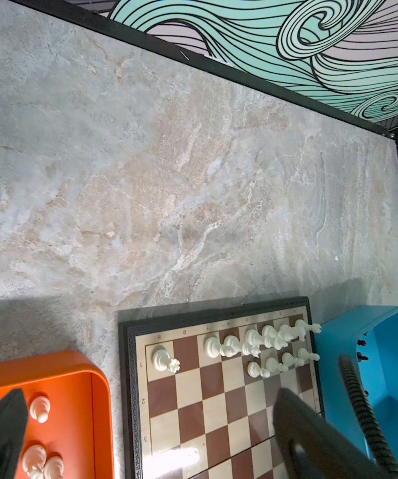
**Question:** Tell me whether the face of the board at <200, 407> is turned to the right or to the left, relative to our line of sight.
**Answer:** To the right

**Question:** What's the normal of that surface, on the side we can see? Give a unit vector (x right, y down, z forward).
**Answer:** x=0.61, y=-0.16, z=-0.77

